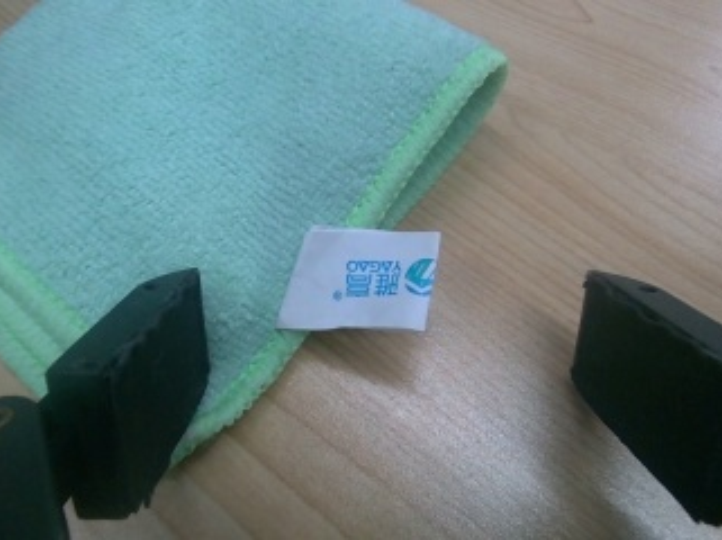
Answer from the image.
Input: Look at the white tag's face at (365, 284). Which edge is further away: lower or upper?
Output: the upper edge
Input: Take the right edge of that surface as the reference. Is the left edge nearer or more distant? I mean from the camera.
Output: more distant
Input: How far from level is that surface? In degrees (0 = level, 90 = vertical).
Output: 18 degrees
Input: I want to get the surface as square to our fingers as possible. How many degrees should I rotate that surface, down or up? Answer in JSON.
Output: {"turn": "down", "degrees": 30}
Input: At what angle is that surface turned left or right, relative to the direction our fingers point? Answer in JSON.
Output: {"direction": "left", "degrees": 14}
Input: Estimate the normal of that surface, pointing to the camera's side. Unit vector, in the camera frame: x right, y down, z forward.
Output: x=-0.18, y=-0.21, z=-0.96
